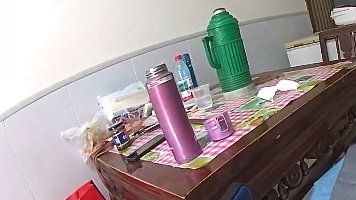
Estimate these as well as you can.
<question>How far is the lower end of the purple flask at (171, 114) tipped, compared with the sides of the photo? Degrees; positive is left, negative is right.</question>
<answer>-21</answer>
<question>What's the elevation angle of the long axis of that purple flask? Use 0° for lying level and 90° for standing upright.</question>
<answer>89 degrees</answer>
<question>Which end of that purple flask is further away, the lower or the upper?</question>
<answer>the lower end</answer>
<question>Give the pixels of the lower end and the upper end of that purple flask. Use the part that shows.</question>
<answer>(191, 161) and (155, 66)</answer>
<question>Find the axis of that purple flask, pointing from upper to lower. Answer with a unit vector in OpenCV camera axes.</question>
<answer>x=0.36, y=0.93, z=0.11</answer>
